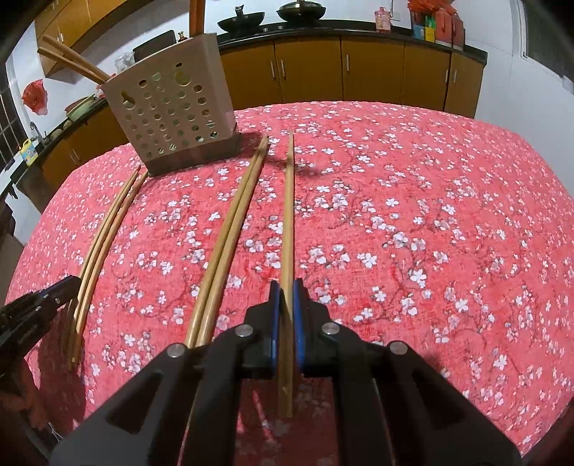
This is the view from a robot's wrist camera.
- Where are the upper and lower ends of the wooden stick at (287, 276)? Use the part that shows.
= (290, 132) and (284, 417)
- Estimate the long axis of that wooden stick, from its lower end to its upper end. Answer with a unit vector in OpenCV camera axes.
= x=0.02, y=-0.78, z=0.63
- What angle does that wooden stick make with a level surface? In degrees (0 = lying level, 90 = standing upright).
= 1 deg
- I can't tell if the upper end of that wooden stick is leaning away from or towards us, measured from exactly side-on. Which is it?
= Away
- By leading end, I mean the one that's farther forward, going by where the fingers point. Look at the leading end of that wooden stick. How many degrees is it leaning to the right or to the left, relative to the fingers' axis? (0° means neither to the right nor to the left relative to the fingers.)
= 1 deg right
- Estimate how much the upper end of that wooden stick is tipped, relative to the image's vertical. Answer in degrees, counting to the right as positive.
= 1
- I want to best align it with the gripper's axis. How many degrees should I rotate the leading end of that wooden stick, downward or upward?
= Turn it 36 deg down
